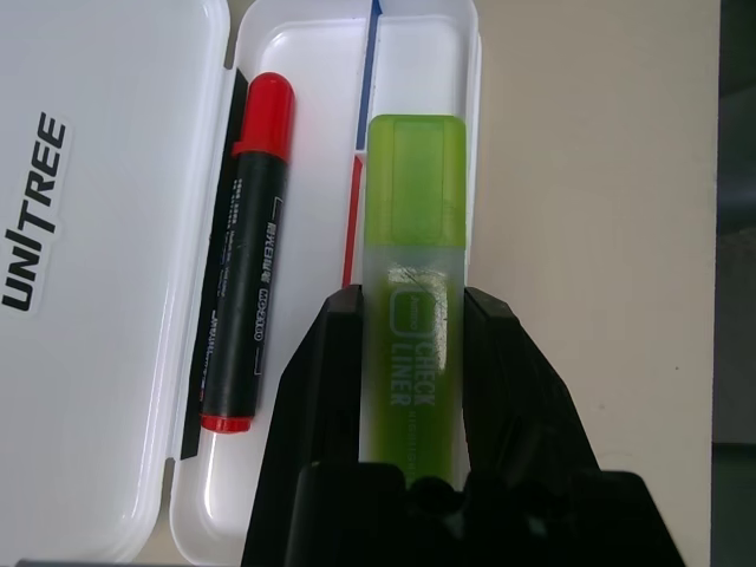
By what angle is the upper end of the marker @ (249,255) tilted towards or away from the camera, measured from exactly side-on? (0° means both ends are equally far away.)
12° away from the camera
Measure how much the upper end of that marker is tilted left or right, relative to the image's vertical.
8° right
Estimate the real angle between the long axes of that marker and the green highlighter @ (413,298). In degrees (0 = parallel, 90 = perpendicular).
3°
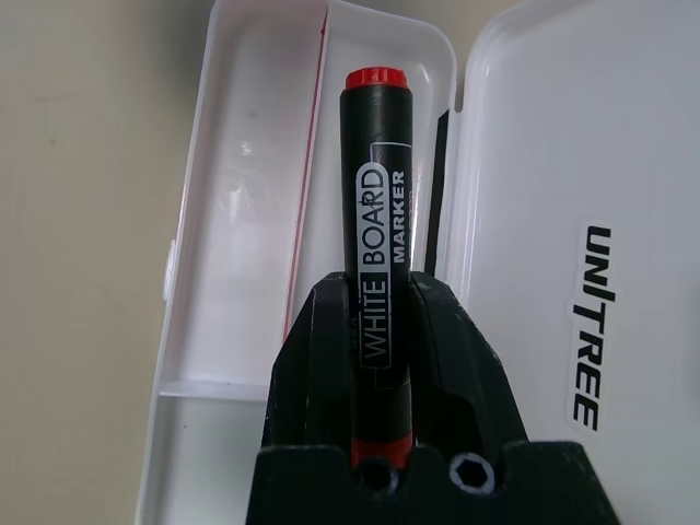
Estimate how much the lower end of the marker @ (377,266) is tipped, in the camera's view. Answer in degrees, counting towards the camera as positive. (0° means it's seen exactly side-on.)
-8
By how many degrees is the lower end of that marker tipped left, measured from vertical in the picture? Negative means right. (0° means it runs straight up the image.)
-1
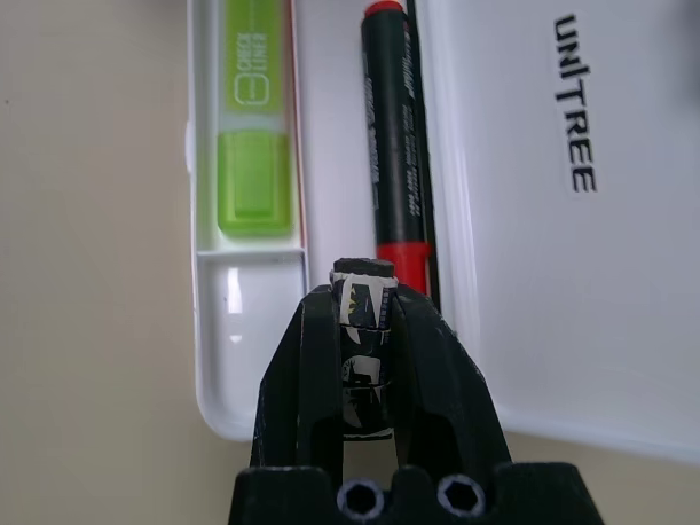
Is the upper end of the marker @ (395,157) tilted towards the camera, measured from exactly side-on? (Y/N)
N
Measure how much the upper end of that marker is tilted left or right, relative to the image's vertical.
4° left
